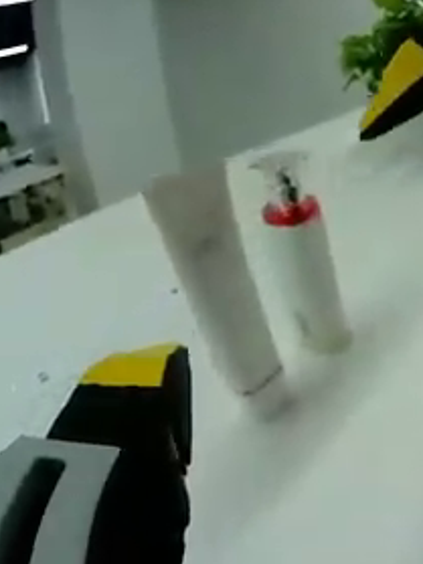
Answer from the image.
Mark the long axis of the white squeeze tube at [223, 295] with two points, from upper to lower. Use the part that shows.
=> [183, 172] and [273, 414]
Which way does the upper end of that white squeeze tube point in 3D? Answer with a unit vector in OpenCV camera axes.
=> x=-0.30, y=-0.87, z=-0.39
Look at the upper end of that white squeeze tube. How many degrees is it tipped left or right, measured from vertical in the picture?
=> left by 21°
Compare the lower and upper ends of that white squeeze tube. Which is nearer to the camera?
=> upper
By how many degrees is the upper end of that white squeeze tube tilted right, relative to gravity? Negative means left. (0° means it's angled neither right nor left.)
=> -1
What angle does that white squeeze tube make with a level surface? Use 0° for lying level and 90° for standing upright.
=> 87°
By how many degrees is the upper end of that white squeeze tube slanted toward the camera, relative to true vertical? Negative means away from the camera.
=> -3
